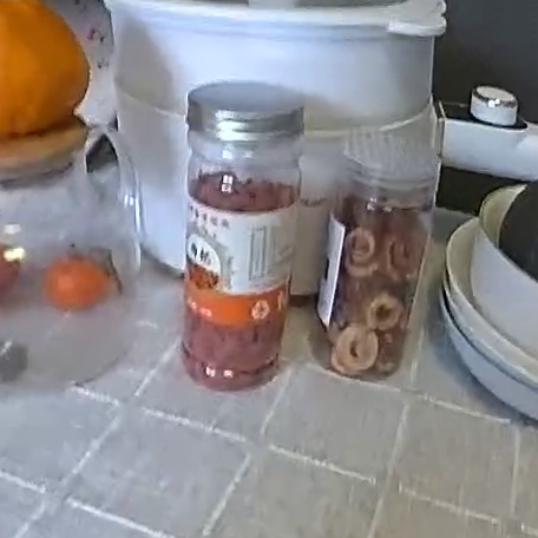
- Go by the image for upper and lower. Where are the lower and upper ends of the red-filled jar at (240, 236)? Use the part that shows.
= (226, 390) and (242, 82)
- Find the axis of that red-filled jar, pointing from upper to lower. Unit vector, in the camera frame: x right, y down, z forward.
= (-0.08, 0.90, 0.42)
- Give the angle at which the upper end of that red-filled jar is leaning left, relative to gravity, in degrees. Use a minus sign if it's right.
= 2
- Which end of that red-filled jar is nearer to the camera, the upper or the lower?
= Upper.
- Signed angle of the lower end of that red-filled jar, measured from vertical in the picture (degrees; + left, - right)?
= 3
